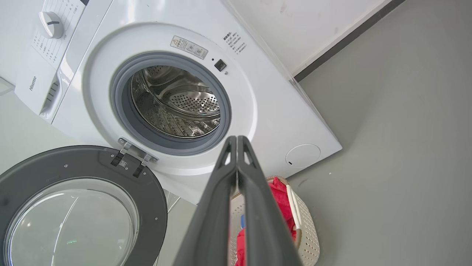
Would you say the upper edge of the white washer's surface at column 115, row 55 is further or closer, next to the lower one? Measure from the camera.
closer

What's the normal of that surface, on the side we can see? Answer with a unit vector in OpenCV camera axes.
x=-0.04, y=0.64, z=-0.76

